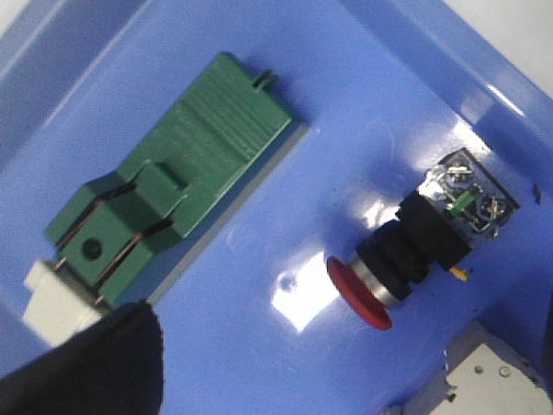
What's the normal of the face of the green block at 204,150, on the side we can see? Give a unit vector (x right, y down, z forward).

(-0.23, 0.00, -0.97)

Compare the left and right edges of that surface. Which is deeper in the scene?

the left edge

